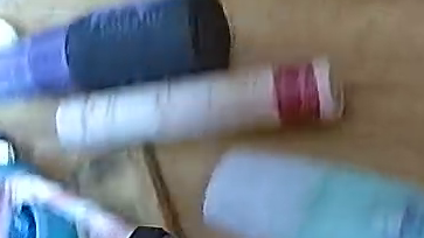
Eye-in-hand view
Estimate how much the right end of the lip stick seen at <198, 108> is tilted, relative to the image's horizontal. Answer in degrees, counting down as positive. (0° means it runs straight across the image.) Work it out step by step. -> Ends: right <341, 88>; left <56, 128>
Result: -8
